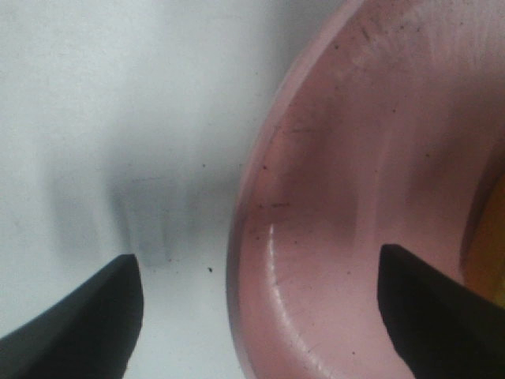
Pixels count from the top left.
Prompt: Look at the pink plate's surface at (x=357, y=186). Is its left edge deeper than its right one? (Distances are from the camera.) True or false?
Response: false

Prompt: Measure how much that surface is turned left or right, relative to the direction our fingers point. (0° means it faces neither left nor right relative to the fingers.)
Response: 8 degrees right

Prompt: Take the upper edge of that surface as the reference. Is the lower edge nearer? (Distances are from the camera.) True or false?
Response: false

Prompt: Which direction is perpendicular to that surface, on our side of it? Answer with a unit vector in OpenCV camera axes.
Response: x=0.17, y=0.37, z=-0.91

